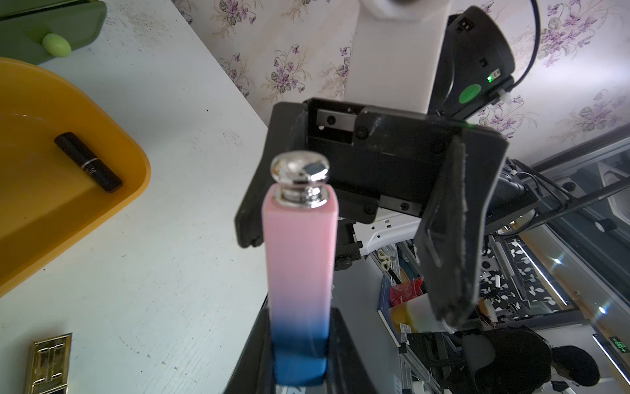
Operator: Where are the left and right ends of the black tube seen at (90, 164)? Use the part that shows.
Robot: (59, 135) and (117, 189)
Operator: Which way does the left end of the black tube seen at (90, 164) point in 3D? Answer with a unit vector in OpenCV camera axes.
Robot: [-0.62, -0.73, -0.28]
